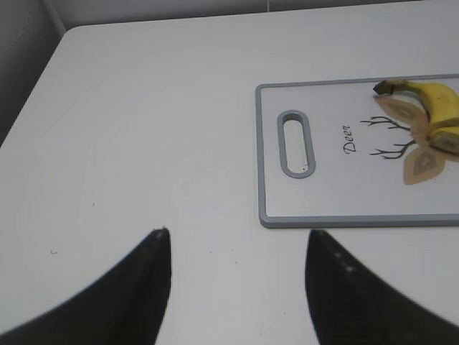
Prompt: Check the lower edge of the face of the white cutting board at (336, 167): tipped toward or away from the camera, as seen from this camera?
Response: Toward

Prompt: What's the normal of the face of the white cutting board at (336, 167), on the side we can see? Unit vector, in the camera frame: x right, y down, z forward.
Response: [-0.09, -0.60, -0.79]

